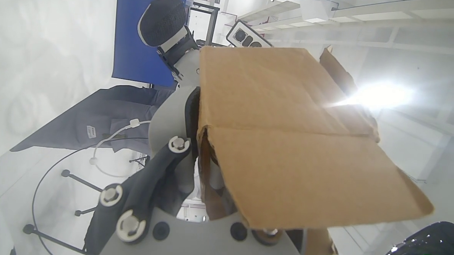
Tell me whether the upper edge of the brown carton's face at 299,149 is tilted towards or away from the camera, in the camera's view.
Away.
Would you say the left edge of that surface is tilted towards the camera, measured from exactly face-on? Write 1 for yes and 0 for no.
1
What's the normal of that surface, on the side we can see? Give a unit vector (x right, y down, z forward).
[0.14, -0.62, -0.78]
